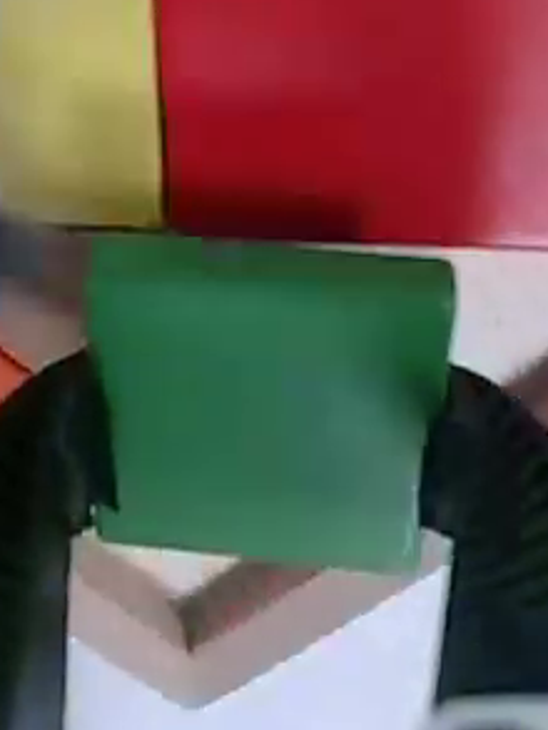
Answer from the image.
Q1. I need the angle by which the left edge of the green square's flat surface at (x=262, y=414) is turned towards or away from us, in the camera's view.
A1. Away from us by 5 deg

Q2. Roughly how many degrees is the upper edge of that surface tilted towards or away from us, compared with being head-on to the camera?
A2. Towards us by 33 deg

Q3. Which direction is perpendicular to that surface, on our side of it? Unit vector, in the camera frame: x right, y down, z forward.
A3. (-0.07, 0.51, -0.86)

